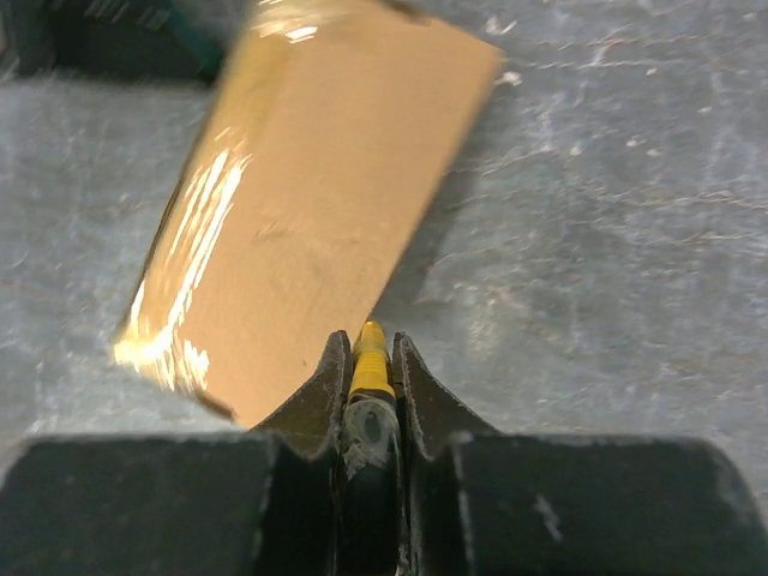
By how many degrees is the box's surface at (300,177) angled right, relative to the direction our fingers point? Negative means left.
-4
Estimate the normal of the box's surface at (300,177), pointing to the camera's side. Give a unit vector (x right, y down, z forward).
[-0.04, 0.18, -0.98]
